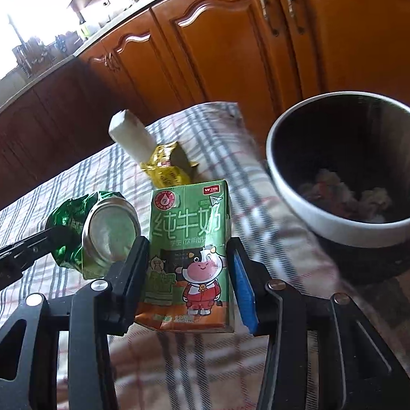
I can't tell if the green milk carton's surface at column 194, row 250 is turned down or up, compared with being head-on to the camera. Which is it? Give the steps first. Normal (right, down, forward): x=-0.22, y=-0.53, z=-0.82
Result: Up
